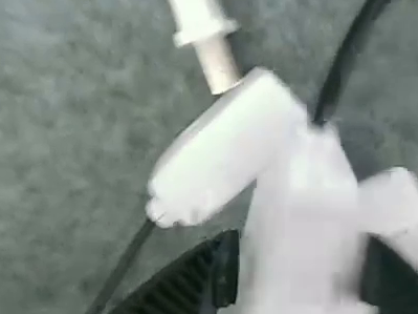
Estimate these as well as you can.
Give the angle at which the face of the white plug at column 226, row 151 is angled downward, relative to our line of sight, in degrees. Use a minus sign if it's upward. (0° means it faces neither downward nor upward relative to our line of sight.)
16
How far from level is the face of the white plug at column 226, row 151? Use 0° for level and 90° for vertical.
1°.
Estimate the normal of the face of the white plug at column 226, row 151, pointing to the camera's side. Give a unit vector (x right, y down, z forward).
[0.01, 0.29, -0.96]
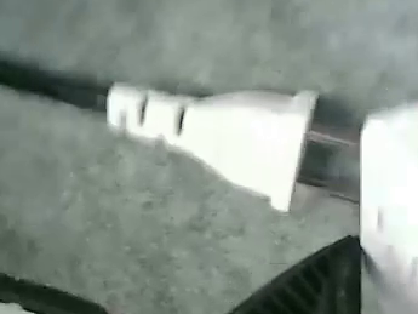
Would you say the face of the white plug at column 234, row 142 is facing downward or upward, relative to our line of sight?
Downward.
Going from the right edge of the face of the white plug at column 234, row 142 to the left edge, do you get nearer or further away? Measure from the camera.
Further away.
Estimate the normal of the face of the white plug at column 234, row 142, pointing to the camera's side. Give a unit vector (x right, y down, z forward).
[-0.58, 0.38, -0.72]
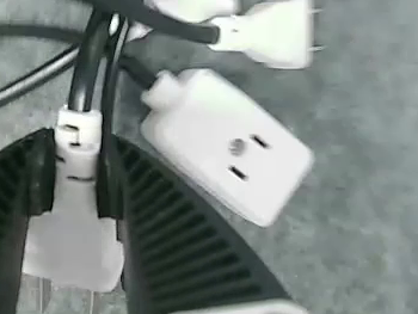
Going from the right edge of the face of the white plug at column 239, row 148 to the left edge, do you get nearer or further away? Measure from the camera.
Nearer.
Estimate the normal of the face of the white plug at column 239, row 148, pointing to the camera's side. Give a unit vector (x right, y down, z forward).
[0.39, 0.15, -0.91]
